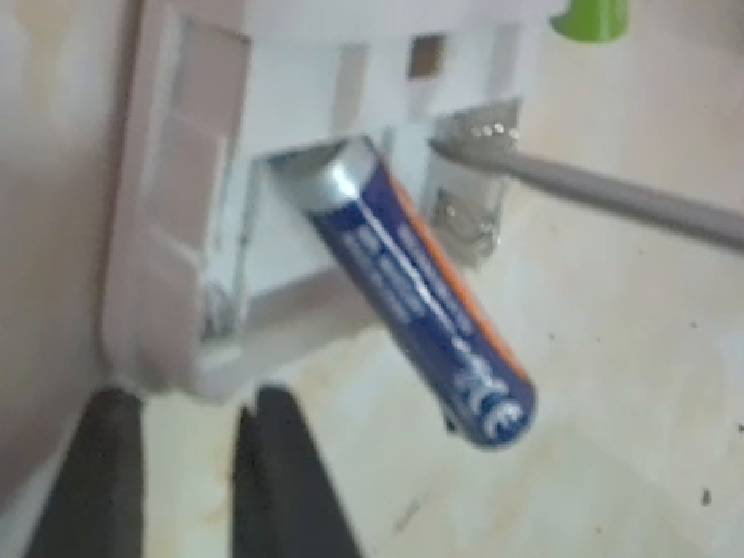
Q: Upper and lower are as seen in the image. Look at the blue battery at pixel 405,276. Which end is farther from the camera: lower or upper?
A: Lower
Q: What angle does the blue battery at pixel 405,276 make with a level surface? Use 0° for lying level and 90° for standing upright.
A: 15 deg
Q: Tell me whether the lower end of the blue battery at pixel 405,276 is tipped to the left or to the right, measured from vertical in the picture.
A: Right
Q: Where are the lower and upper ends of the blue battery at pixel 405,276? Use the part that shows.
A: 516,438 and 306,132
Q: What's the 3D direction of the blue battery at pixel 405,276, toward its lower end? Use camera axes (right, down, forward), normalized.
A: x=0.47, y=0.60, z=0.65
